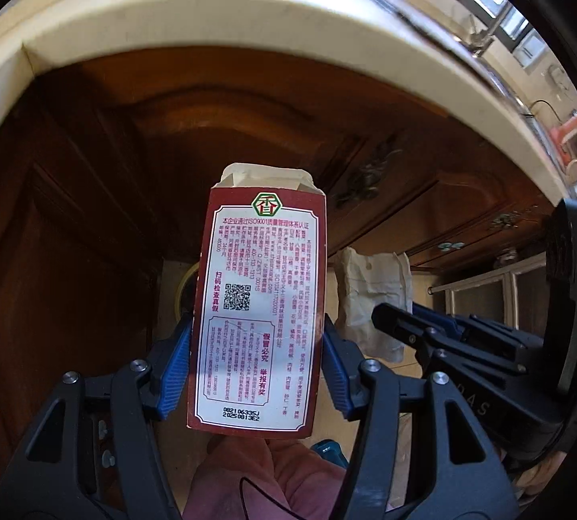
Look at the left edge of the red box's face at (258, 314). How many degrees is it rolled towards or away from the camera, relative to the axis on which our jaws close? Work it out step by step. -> Normal (right, down, forward): [0.08, -0.19, -0.98]
Line between the fingertips: [0.99, 0.00, 0.13]
Result: 3° away
